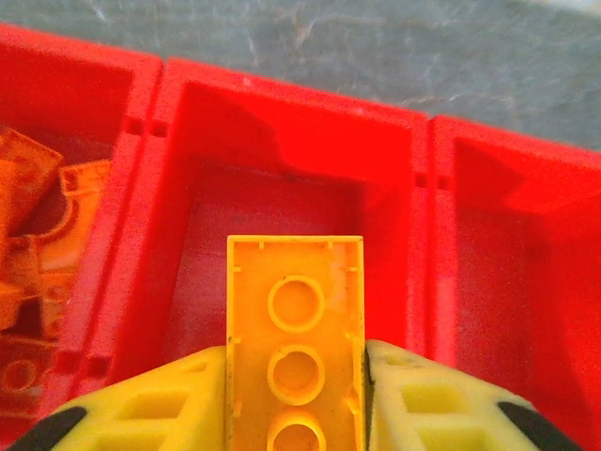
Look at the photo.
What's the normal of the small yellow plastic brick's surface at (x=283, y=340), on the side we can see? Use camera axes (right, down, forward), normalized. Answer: (0.08, -0.15, -0.98)
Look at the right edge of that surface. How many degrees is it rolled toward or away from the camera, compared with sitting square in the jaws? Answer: away by 6 deg
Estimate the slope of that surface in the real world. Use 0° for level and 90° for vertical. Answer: 10 deg
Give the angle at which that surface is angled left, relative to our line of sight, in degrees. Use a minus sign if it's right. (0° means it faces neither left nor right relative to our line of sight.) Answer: -2
